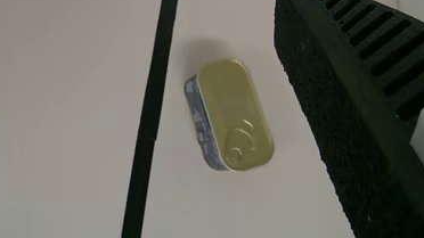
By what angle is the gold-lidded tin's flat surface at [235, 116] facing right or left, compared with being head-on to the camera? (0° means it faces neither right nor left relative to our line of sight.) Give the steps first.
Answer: Normal (right, down, forward): [0.33, -0.12, -0.94]
Result: 22 degrees right
